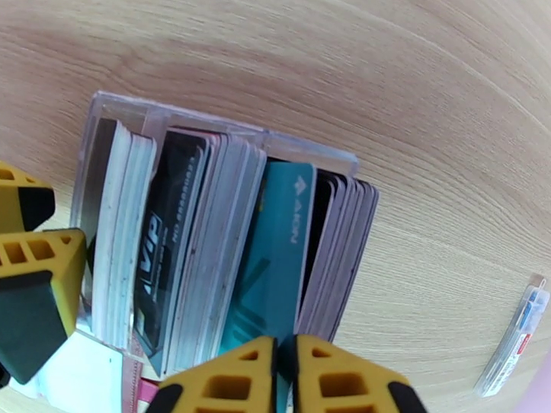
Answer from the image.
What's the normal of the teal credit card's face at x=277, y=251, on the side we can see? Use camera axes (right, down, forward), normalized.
x=-0.74, y=-0.04, z=-0.67
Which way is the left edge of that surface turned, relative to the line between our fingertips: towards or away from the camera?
away
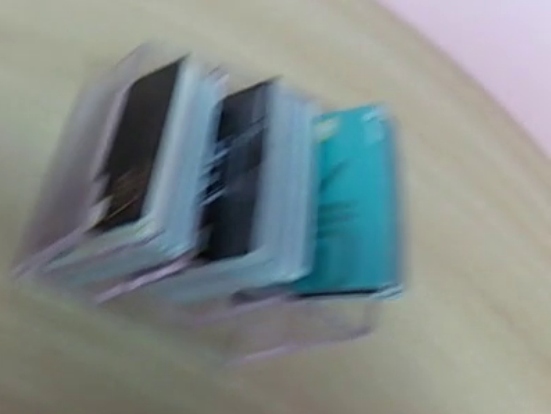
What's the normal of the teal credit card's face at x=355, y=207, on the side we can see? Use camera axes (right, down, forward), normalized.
x=-0.37, y=-0.59, z=-0.72
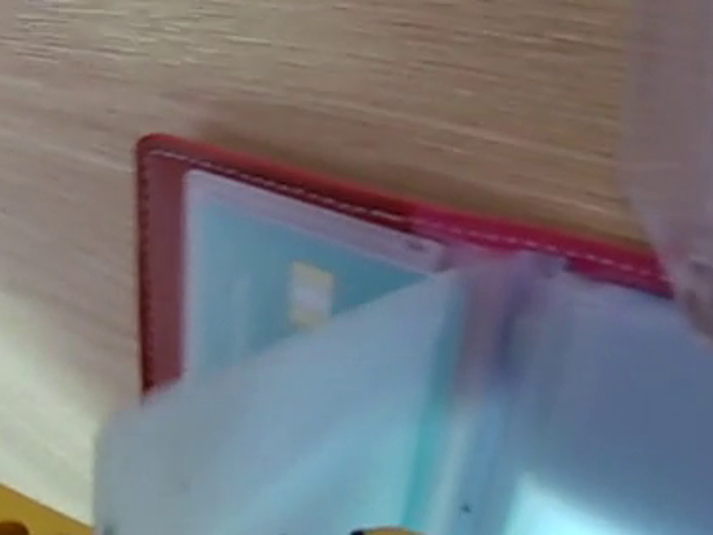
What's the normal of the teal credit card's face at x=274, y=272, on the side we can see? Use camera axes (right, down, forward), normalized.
x=-0.55, y=0.24, z=-0.80
